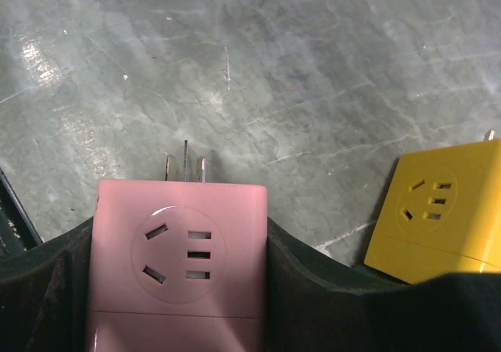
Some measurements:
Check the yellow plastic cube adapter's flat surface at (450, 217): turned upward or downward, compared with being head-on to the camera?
upward
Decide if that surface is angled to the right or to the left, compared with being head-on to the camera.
to the left
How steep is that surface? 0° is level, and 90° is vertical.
89°
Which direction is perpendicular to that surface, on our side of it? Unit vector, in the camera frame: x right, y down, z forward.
[-0.92, -0.37, -0.15]
